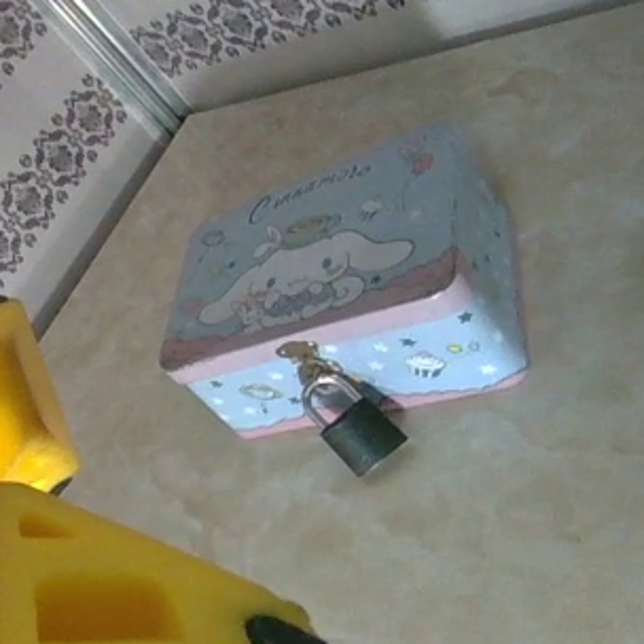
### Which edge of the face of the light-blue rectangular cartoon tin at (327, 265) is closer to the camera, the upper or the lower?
Lower

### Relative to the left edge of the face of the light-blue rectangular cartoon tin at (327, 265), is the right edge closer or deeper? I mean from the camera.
Closer

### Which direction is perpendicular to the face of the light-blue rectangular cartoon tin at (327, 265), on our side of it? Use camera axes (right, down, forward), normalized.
x=-0.52, y=-0.58, z=-0.63

